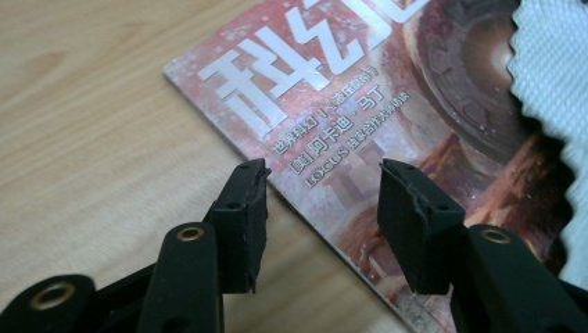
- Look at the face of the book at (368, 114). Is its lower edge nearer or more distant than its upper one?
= nearer
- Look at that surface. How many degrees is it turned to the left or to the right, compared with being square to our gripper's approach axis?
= to the right by 1°
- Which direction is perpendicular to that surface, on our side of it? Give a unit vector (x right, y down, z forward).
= (0.01, -0.36, -0.93)
